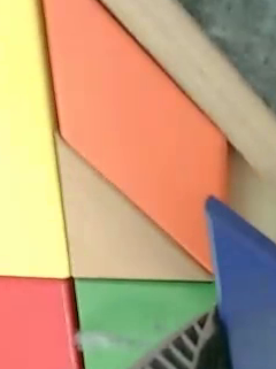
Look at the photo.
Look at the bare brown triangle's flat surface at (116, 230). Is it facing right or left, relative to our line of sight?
Left.
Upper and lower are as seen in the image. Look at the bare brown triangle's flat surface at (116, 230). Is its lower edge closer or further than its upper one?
Further.
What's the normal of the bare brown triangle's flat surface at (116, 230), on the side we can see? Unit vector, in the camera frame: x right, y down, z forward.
(-0.25, 0.34, -0.91)
